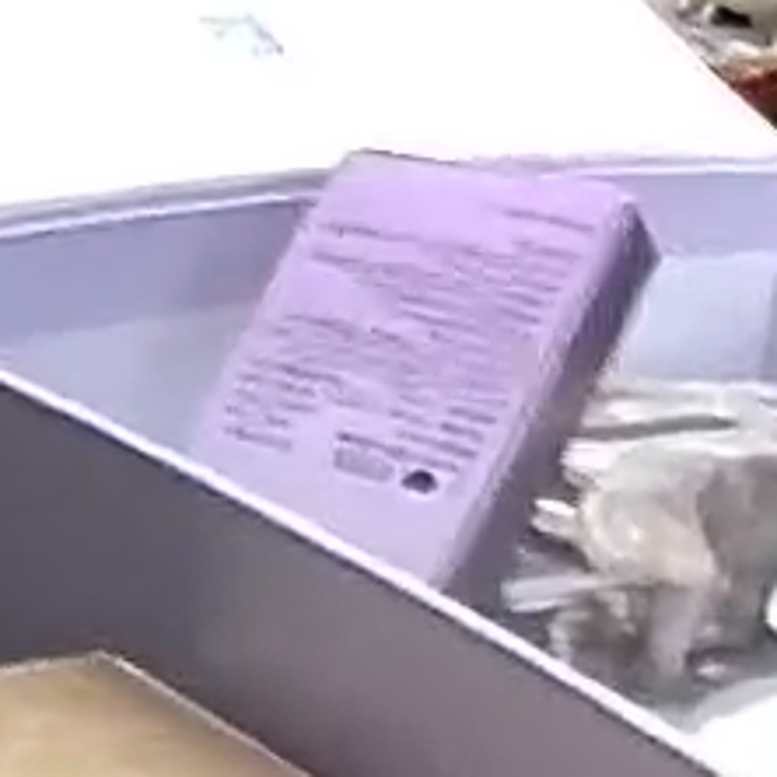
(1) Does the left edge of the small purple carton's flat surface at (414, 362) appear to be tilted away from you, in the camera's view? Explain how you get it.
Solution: Normal (right, down, forward): x=-0.36, y=-0.53, z=-0.76
Result: yes
